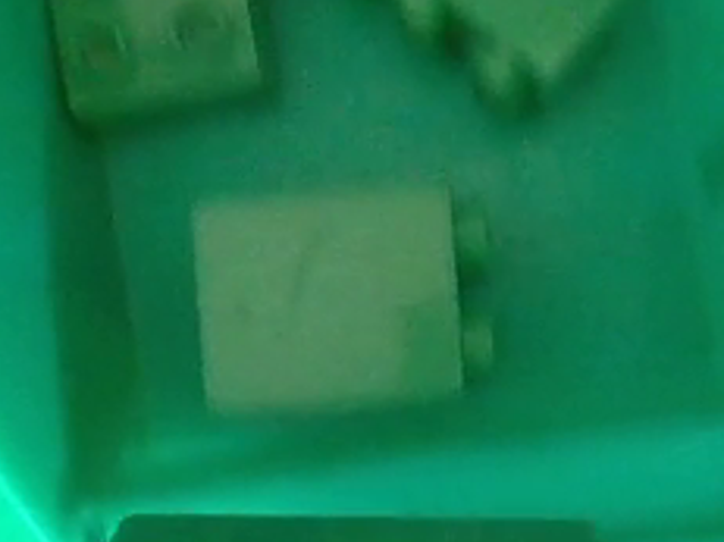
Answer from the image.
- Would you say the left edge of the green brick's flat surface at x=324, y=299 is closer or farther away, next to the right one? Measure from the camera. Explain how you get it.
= Normal (right, down, forward): [-0.11, -0.05, -0.99]
Result: Farther away
